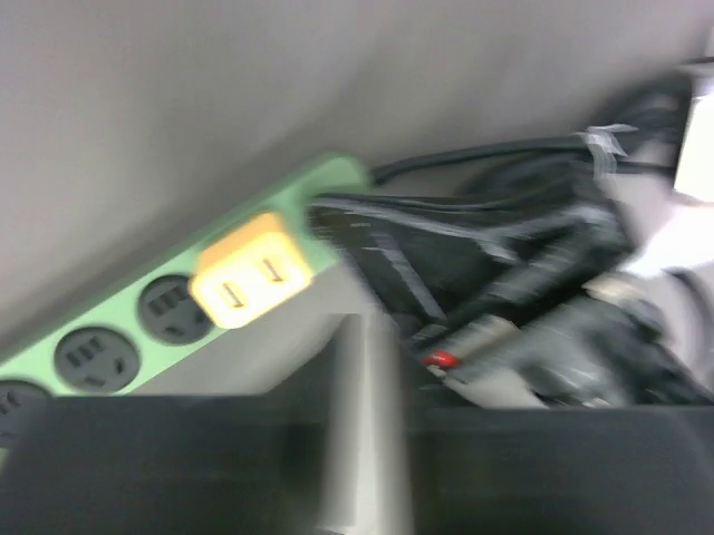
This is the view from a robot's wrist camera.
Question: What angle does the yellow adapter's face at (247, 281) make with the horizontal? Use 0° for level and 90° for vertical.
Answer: 2°.

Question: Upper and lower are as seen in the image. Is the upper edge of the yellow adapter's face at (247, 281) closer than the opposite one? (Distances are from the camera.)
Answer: Yep.

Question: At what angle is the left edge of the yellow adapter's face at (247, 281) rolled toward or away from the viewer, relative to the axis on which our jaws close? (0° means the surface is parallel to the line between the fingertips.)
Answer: 16° toward.

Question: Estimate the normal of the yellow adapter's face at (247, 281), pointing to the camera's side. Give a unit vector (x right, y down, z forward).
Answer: x=0.25, y=0.33, z=-0.91

